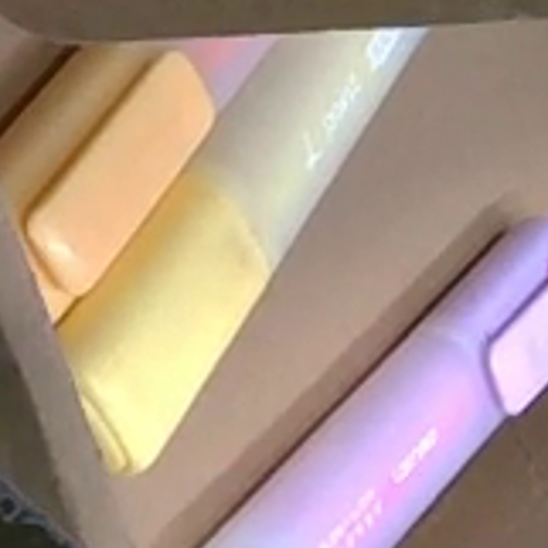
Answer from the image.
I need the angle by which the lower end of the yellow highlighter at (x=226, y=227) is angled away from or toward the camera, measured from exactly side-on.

38° toward

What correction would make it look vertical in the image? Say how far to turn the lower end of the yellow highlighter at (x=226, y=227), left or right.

Turn it 35° right

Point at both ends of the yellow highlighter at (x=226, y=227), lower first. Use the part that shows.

(x=74, y=441) and (x=381, y=8)

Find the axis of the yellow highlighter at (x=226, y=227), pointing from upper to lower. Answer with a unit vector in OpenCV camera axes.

x=-0.44, y=0.67, z=-0.59

